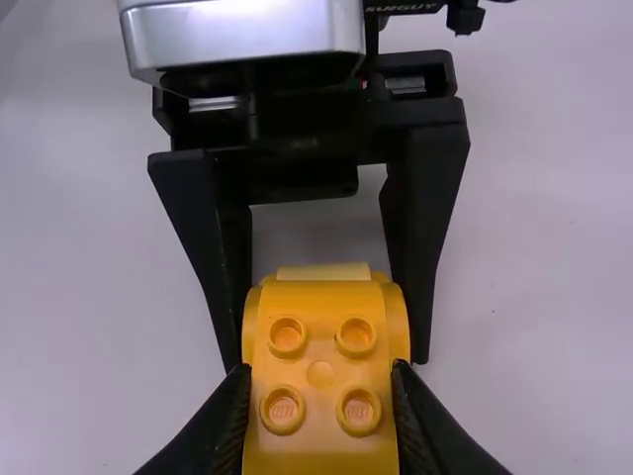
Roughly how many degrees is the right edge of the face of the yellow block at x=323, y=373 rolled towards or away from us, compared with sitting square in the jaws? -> 0°.
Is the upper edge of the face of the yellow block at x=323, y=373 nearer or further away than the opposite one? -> Further away.
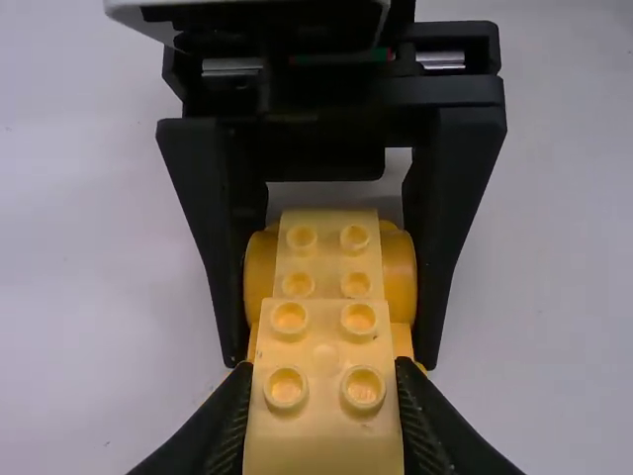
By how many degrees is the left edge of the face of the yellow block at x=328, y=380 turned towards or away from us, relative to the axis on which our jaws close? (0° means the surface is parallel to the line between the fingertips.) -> 0°.
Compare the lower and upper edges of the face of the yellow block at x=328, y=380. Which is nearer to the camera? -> Lower.
